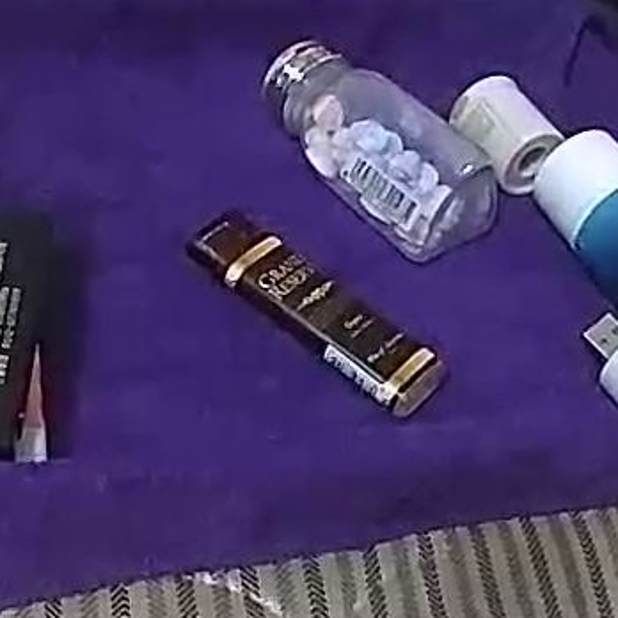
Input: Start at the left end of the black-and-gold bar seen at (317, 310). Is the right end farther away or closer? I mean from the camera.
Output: closer
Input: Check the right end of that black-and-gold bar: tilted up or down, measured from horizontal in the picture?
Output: down
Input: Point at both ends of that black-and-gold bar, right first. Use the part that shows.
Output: (429, 400) and (202, 224)
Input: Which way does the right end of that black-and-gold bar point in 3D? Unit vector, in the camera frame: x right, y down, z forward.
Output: [0.75, 0.58, -0.32]
